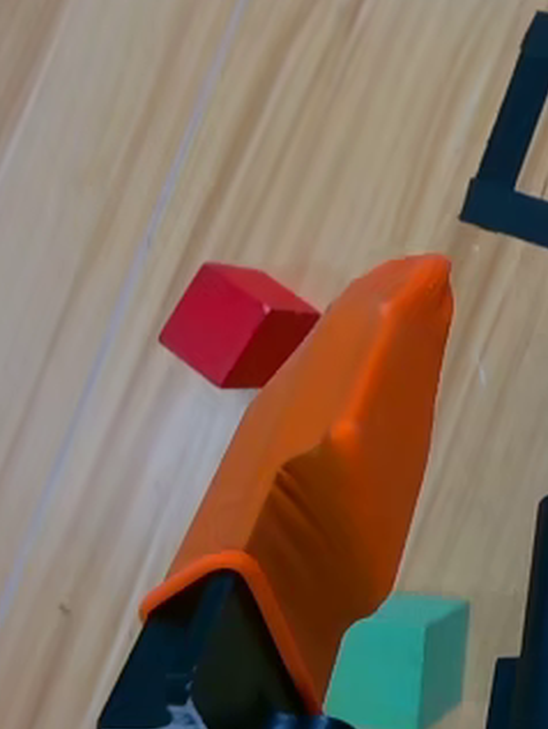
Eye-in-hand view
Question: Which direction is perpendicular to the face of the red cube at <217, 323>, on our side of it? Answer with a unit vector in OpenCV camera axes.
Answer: (-0.58, -0.05, -0.81)

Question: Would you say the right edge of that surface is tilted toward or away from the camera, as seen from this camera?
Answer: toward

